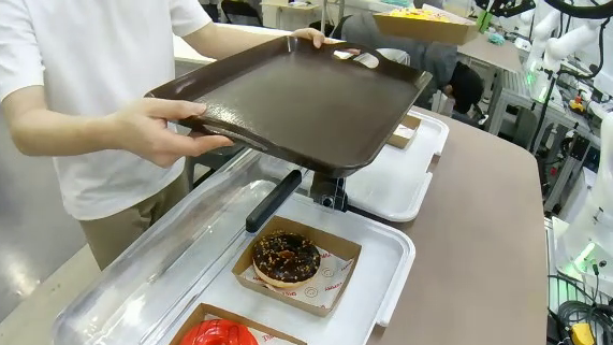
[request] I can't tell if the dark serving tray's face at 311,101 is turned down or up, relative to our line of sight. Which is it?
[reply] Up.
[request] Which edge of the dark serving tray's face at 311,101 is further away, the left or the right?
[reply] The right edge.
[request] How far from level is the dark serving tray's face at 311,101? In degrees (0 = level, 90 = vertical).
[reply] 2 degrees.
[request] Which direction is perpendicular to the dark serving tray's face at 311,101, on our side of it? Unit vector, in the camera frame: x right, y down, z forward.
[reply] x=0.08, y=-0.81, z=-0.58
